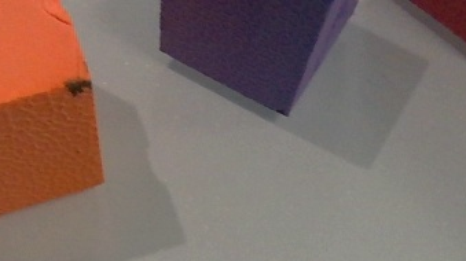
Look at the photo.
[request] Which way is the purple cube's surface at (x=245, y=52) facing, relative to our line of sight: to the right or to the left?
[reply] to the left
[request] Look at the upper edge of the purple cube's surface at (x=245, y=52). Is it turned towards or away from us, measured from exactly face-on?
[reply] towards us
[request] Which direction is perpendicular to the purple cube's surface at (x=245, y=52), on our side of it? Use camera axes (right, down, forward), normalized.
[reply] [-0.45, 0.73, -0.52]
